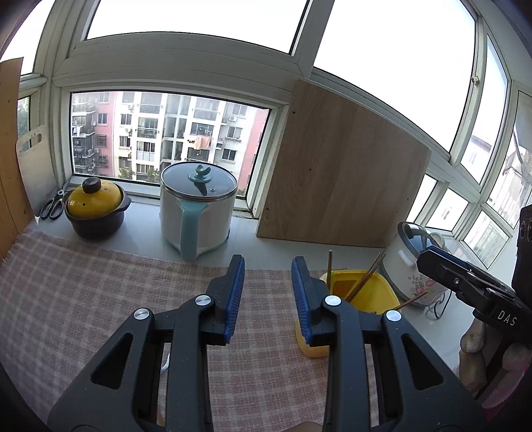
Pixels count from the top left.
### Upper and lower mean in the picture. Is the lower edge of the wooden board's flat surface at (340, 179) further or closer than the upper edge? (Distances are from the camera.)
further

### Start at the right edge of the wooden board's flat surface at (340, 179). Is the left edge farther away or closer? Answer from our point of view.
closer

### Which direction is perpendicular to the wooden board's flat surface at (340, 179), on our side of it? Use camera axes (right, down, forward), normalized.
[0.18, 0.45, -0.87]

